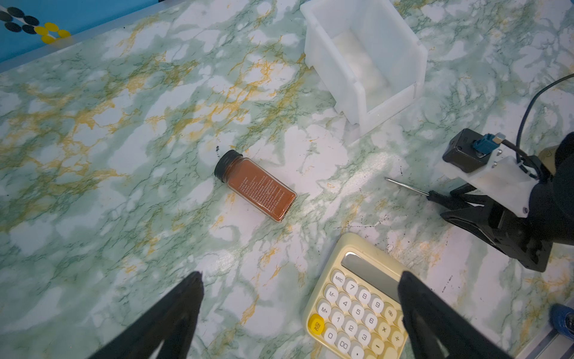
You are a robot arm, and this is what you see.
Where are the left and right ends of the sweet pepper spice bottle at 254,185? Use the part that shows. 220,158 and 287,211
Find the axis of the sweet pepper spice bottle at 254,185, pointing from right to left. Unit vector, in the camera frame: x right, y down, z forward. (-0.80, -0.59, 0.10)
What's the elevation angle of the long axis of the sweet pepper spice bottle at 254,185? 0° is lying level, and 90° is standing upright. 2°
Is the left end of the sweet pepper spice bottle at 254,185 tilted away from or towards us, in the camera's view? Away from us
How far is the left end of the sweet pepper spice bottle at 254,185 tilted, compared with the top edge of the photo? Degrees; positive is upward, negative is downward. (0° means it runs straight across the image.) 39
